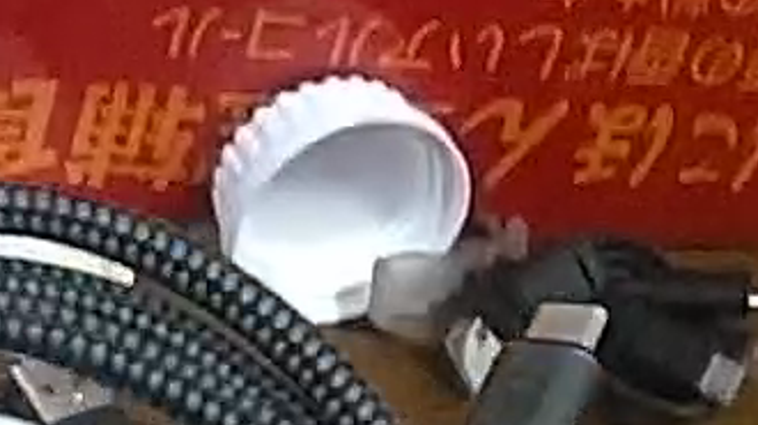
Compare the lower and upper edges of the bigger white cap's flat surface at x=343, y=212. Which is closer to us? upper
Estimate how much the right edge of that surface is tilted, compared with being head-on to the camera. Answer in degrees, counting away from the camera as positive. 27
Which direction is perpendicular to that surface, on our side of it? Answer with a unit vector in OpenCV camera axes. (0.43, 0.41, -0.81)
